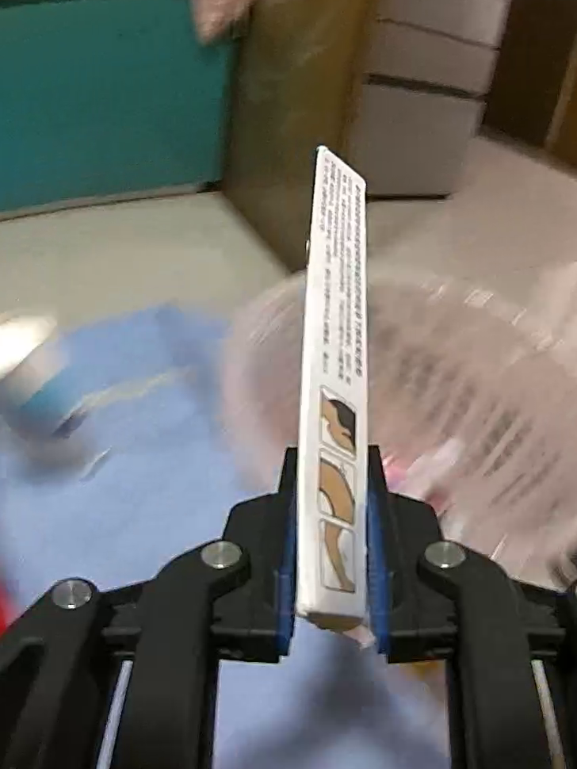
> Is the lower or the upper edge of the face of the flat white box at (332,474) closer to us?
Lower.
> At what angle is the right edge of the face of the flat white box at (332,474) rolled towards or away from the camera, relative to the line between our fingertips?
45° away.
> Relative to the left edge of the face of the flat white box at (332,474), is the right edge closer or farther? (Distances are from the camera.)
Farther.
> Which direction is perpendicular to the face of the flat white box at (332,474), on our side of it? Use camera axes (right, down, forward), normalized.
[0.66, -0.35, -0.67]
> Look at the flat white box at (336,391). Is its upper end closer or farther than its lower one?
Farther.
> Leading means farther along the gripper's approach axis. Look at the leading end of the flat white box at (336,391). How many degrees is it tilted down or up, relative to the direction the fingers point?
38° up.
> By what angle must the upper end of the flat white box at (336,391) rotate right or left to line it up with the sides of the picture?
Turn it 1° left.
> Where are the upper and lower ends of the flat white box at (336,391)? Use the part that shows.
(339,147) and (331,633)
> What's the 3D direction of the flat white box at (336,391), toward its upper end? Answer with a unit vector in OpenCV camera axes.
[0.07, -0.85, 0.52]
